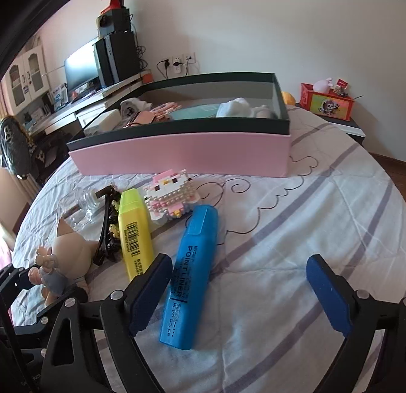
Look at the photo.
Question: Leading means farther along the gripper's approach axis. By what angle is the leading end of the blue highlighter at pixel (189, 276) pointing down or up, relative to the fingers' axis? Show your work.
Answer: Ends: upper (208, 205); lower (175, 347)
Axis, lower to upper (right, down, forward): x=0.24, y=-0.76, z=0.61
Fingers: x=0.18, y=-0.20, z=0.96
Result: Up by 38 degrees

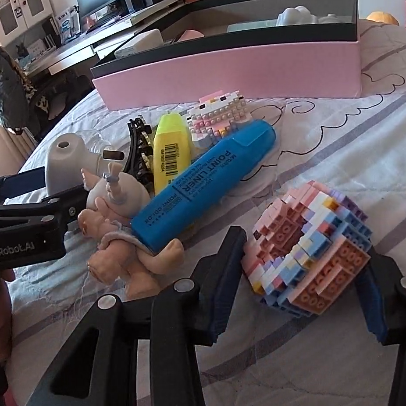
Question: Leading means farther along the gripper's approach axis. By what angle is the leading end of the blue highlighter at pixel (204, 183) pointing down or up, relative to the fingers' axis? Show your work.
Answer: Ends: right (273, 128); left (138, 241)
Axis, left to right (right, down, forward): x=0.70, y=-0.61, z=0.36
Fingers: x=0.31, y=-0.38, z=0.87
Result: Up by 25 degrees

